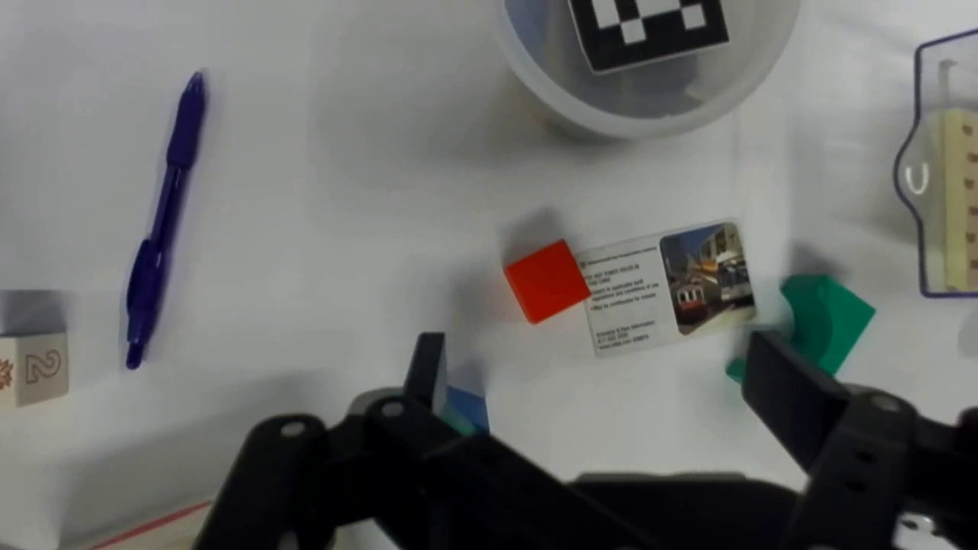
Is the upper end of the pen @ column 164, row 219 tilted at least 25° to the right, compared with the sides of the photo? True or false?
False
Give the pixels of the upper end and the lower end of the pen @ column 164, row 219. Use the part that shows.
column 201, row 72 and column 126, row 368
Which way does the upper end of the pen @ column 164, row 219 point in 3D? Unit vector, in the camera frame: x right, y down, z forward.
[0.24, -0.97, 0.02]
